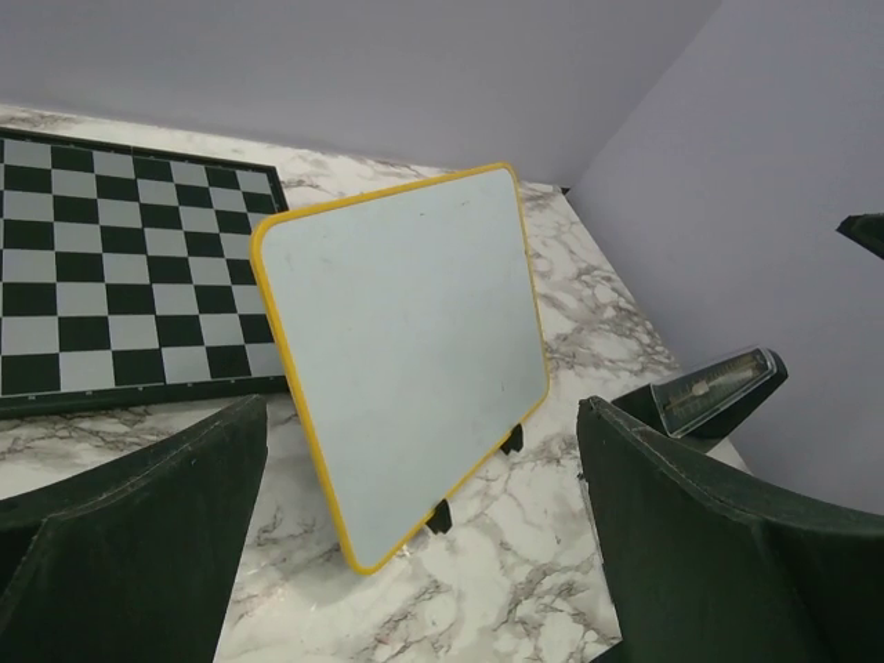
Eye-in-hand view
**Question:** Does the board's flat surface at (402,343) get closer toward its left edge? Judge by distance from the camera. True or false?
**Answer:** True

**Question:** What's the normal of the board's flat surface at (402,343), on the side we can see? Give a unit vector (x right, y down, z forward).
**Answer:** x=0.80, y=0.00, z=-0.60

